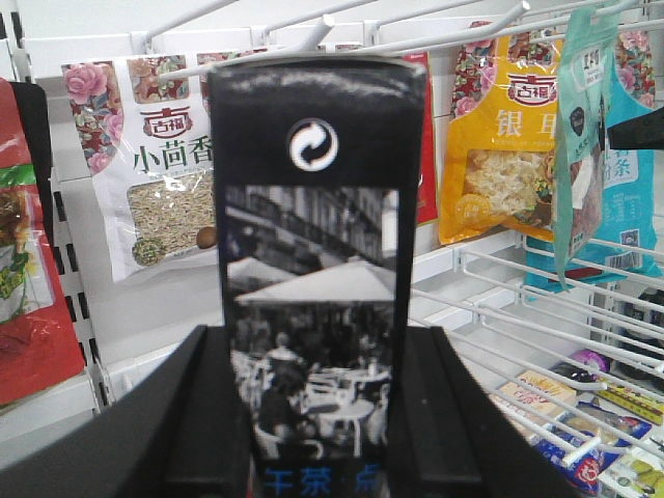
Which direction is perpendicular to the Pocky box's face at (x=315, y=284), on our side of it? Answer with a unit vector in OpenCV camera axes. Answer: [0.06, 0.37, -0.93]
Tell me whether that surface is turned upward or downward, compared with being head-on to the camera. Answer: Down
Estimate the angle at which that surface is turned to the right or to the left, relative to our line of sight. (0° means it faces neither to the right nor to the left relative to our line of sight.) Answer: Right by 2°
